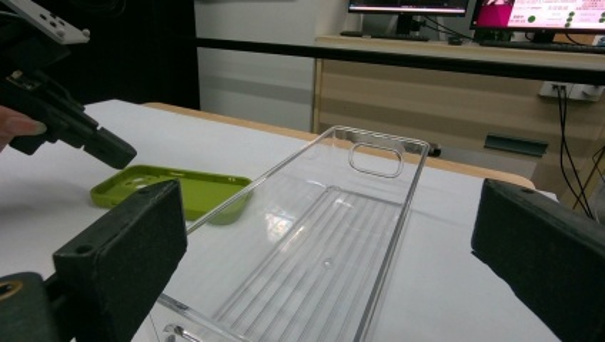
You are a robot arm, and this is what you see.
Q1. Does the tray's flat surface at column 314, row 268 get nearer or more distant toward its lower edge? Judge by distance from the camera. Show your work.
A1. Normal (right, down, forward): (0.05, -0.90, -0.43)
Result: nearer

